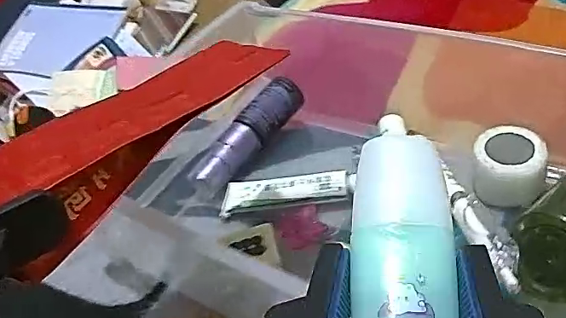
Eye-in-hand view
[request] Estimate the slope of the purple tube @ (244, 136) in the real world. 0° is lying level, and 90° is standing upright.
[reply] 7 degrees
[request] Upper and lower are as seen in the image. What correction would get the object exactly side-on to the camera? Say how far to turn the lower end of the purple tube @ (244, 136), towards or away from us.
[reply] turn it 19 degrees away from us
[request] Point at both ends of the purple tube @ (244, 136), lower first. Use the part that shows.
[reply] (197, 191) and (293, 82)
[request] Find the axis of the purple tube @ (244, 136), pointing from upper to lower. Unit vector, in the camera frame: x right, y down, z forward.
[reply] [-0.60, 0.73, -0.33]
